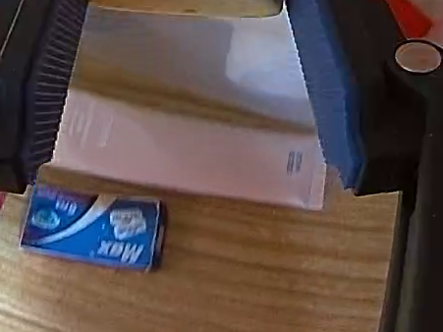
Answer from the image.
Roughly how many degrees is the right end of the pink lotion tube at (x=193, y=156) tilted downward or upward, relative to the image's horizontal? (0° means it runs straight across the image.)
down by 11 degrees
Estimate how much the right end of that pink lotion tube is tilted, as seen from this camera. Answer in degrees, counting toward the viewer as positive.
8
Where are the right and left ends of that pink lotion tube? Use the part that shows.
(x=328, y=175) and (x=59, y=124)
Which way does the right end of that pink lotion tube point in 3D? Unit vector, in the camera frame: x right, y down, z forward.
[0.98, 0.19, -0.08]
